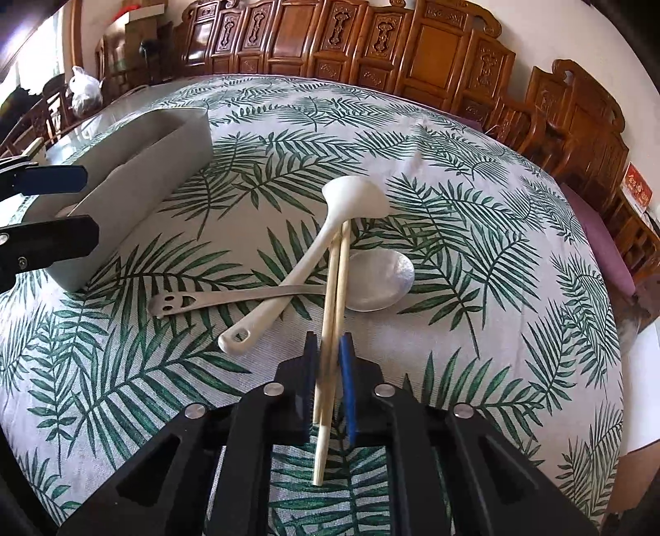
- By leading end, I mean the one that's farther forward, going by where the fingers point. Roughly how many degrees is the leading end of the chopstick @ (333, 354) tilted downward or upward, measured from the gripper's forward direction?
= upward by 44°
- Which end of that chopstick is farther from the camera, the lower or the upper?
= the upper end
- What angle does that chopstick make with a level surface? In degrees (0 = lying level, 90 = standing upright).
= 4°
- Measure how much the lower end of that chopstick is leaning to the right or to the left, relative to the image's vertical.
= to the left by 7°
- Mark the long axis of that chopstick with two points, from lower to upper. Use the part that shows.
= (316, 485) and (348, 220)
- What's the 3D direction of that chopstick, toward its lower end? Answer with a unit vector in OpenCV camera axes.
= x=-0.12, y=0.83, z=-0.55
